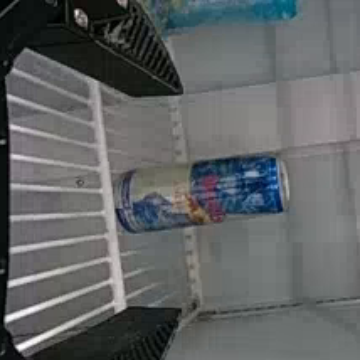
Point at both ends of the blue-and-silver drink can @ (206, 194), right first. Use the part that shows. (286, 184) and (115, 205)
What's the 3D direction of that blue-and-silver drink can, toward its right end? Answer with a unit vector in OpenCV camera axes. [0.91, -0.13, -0.39]
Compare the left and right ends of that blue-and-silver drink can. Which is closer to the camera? right
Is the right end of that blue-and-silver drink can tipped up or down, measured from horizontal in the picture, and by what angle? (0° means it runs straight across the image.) up by 7°
